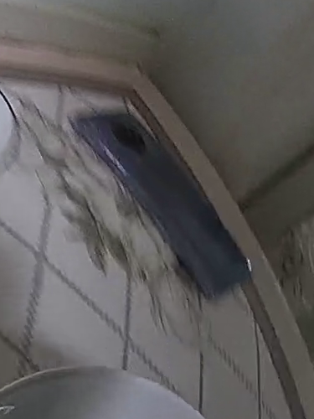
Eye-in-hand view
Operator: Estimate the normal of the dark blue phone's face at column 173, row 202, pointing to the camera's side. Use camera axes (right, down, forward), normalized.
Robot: x=0.60, y=-0.56, z=-0.57
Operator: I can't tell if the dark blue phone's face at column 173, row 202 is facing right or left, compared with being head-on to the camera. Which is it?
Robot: Right.
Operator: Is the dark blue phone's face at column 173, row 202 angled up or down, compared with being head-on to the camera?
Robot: Up.
